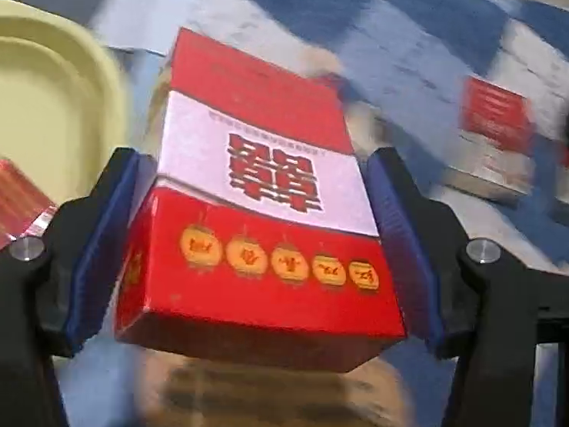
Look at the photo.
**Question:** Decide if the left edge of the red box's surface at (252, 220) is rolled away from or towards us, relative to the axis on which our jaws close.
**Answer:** towards

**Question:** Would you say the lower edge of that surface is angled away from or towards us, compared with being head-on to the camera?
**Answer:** towards

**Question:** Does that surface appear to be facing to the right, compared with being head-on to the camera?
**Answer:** yes

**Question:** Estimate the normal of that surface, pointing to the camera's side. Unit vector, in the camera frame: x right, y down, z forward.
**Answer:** [0.43, -0.55, -0.71]

